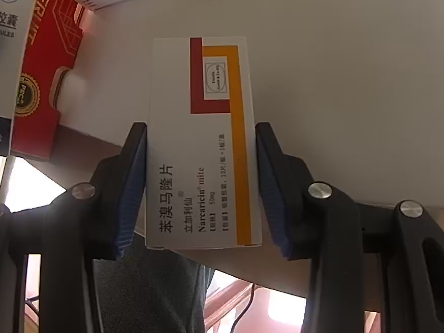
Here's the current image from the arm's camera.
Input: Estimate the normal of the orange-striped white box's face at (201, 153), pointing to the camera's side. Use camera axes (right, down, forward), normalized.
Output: [0.02, -0.13, -0.99]
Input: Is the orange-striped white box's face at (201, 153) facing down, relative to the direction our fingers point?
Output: no
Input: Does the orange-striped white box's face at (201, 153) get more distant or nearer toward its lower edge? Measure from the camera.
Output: nearer
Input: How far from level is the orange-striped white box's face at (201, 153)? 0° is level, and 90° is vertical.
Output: 30 deg
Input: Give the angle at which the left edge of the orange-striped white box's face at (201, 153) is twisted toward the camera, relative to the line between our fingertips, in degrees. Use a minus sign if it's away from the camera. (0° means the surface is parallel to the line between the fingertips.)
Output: -3
